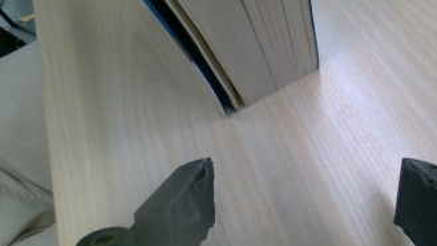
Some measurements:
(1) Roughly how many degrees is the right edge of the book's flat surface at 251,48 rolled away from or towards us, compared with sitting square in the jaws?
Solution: Away from us by 25°
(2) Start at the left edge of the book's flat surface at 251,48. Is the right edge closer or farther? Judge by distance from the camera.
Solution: Farther
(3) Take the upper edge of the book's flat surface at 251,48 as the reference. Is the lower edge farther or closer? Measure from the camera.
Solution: Farther
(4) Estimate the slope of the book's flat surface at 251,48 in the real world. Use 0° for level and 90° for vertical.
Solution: 83°
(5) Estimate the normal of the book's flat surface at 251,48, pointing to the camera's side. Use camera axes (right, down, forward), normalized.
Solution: x=0.30, y=0.71, z=-0.64
